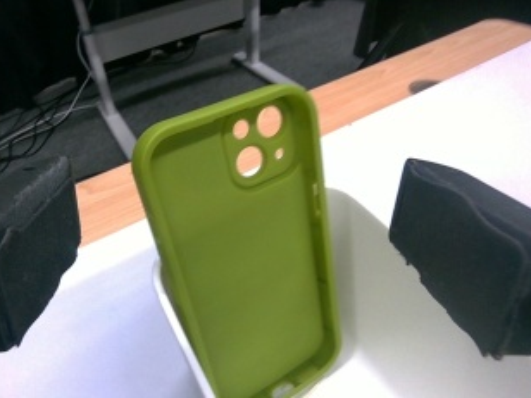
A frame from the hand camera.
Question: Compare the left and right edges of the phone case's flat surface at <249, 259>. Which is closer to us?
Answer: The left edge.

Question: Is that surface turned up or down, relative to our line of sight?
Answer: Down.

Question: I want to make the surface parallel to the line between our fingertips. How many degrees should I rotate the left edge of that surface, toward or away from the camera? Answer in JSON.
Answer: {"turn": "away", "degrees": 25}

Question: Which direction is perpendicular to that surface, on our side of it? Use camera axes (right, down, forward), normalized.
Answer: (0.55, 0.27, -0.79)

